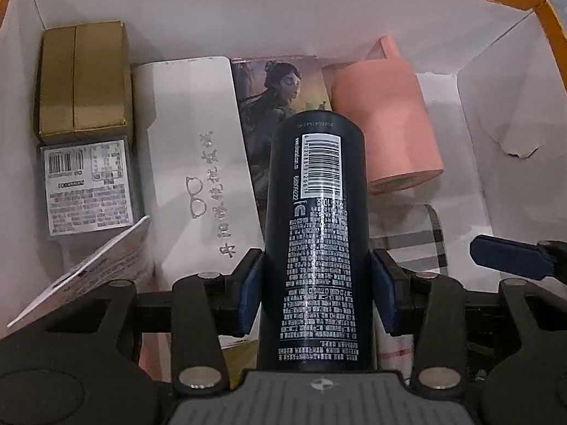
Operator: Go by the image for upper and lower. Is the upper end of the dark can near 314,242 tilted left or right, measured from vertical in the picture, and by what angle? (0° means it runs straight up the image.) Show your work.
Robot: Ends: upper 317,110; lower 311,372
Result: 1 deg right
